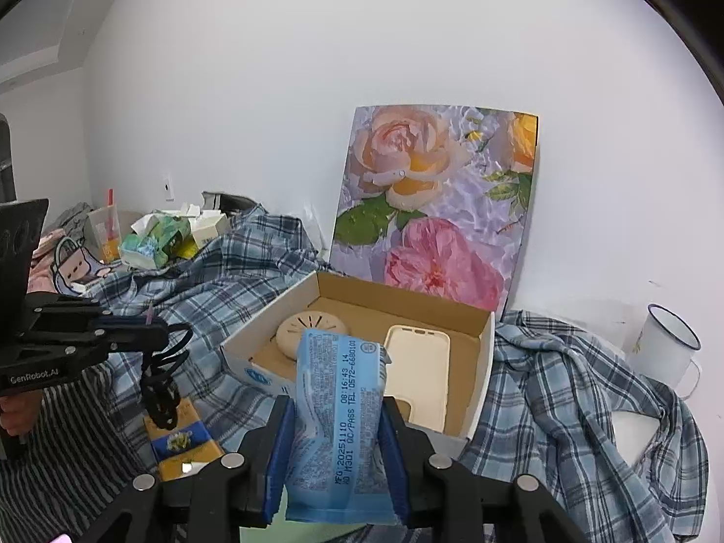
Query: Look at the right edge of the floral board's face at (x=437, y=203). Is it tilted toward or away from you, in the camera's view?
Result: toward
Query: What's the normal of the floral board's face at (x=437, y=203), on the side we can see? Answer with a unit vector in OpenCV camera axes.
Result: [-0.56, 0.03, -0.83]
